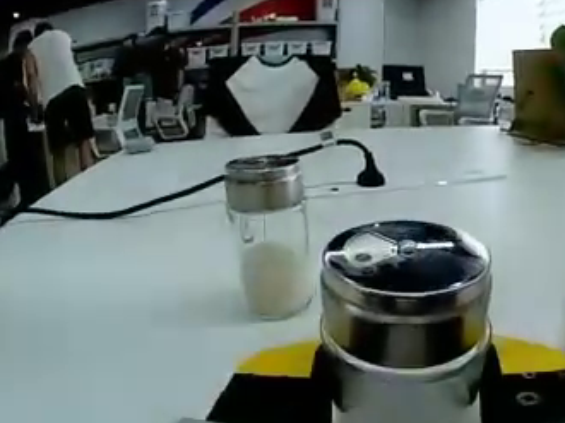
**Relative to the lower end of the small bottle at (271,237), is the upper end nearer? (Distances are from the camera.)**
Yes

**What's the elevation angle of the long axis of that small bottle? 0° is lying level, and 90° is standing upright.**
88 deg

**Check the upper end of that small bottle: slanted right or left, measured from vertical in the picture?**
Left

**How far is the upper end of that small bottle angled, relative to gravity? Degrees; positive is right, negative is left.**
-1

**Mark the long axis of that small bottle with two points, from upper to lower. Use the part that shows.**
(261,156) and (286,317)

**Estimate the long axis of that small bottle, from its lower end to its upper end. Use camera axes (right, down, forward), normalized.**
(-0.12, -0.94, -0.31)

